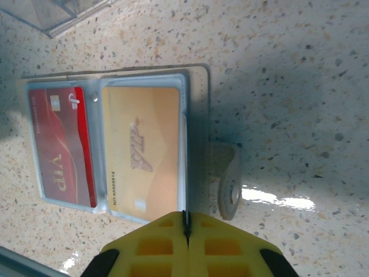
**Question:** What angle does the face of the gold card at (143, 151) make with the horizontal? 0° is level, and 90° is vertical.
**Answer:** 1°

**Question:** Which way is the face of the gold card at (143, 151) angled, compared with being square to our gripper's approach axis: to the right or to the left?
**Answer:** To the left

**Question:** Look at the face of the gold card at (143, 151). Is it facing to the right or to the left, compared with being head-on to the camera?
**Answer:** To the left

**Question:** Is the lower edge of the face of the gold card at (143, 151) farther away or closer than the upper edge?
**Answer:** Farther away

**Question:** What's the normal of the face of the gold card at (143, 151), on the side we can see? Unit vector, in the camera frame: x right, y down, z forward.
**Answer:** x=-0.38, y=0.18, z=-0.91

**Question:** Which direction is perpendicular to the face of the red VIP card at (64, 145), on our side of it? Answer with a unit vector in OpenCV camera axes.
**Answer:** x=-0.38, y=0.19, z=-0.91

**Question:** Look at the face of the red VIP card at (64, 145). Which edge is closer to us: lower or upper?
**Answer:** The upper edge

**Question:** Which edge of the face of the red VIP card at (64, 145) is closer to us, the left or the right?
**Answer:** The right edge

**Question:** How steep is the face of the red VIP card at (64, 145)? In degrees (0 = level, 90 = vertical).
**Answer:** 1°

